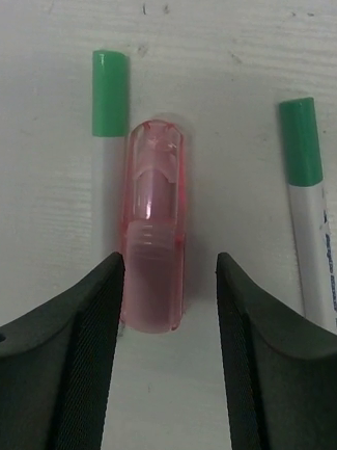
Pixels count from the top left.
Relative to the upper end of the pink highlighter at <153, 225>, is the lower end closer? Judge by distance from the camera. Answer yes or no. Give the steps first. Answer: Ends: lower <150, 333>; upper <156, 119>
Axis, upper to lower (right, down, forward): x=-0.03, y=0.98, z=0.21
Result: no
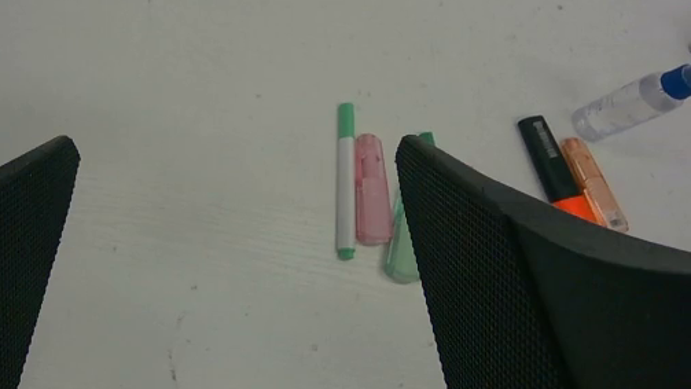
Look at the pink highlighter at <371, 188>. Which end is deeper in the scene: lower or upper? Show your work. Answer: Ends: upper <368, 133>; lower <374, 244>
Axis, lower to upper (right, down, forward): x=-0.01, y=-0.96, z=0.29
Result: the upper end
